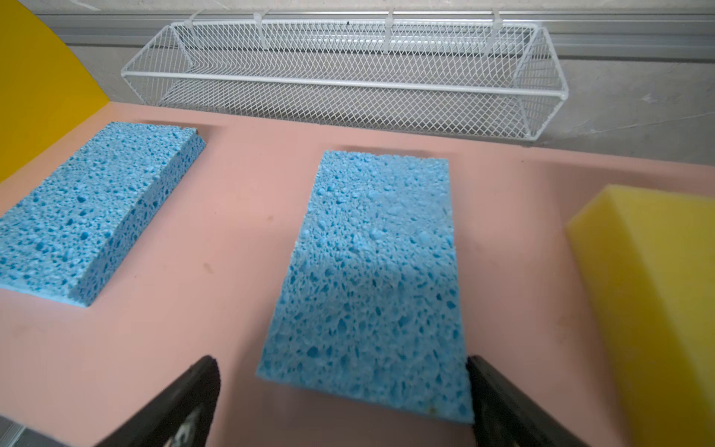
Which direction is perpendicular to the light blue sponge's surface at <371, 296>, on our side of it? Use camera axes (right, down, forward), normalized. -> x=-0.01, y=-0.58, z=-0.81
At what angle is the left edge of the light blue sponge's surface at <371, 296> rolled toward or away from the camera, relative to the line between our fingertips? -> 4 degrees away
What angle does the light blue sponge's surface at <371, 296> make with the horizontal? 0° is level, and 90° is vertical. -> 0 degrees
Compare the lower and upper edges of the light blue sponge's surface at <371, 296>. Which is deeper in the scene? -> upper
